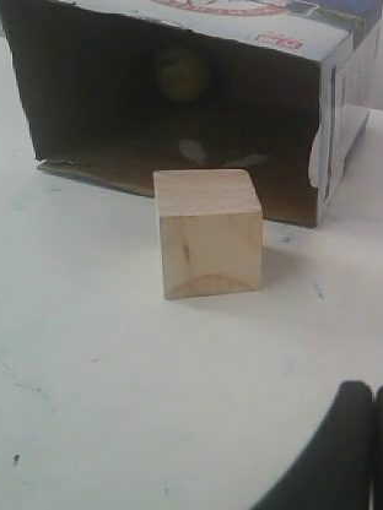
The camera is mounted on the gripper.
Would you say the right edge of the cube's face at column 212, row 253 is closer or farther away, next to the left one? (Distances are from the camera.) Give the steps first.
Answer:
Normal (right, down, forward): (0.10, 0.55, -0.83)
Result: Farther away
